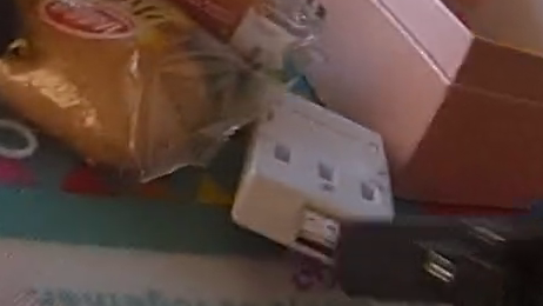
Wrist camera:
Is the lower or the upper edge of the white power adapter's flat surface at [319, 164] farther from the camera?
Upper

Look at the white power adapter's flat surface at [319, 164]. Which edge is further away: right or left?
Right

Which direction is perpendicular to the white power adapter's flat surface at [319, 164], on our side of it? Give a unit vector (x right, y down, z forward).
[0.36, -0.81, -0.46]

